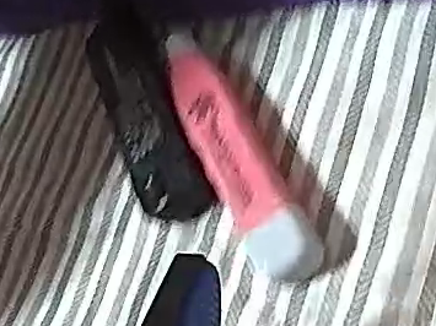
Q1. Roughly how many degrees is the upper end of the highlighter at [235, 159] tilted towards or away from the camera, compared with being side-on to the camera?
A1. Away by 40 degrees.

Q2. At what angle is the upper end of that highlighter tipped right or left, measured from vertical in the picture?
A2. Left by 27 degrees.

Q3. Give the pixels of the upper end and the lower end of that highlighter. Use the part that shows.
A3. [172, 34] and [301, 283]

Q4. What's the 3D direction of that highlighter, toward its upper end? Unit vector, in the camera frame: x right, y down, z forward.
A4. (-0.34, -0.70, 0.63)

